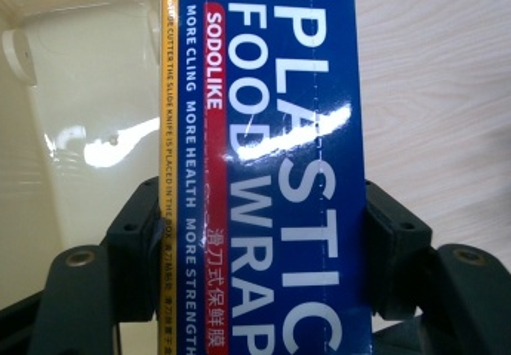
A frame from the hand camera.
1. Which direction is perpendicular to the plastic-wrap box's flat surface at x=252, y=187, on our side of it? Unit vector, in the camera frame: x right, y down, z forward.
x=0.12, y=-0.10, z=-0.99
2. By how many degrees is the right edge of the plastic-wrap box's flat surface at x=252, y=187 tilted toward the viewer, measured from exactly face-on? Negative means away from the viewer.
-7
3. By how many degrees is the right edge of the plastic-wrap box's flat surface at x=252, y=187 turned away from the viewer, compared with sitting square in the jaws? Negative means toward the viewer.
2
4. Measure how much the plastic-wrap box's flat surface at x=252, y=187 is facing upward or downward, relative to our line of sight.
4 deg upward.
